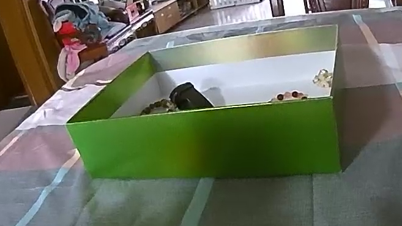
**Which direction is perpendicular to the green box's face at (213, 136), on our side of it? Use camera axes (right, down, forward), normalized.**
[-0.32, 0.51, -0.80]

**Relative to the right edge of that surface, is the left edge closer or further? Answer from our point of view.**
further

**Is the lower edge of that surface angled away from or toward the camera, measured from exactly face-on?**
away

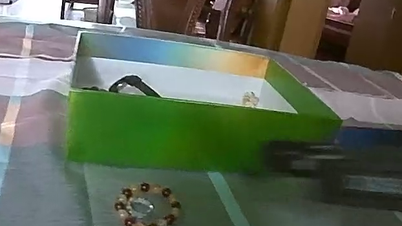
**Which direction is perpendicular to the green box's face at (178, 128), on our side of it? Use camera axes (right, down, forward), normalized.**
[0.23, 0.46, -0.86]

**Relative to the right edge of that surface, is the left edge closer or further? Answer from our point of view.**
closer

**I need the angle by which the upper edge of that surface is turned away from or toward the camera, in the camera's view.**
30 deg toward

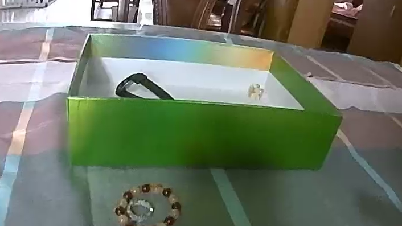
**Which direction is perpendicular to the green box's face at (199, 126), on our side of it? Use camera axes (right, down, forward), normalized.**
[0.20, 0.49, -0.85]

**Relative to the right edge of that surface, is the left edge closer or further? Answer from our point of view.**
closer

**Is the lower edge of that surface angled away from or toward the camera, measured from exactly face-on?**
away

